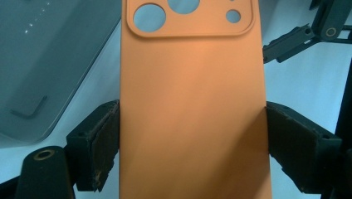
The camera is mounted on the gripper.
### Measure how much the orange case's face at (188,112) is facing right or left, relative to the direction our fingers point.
0°.

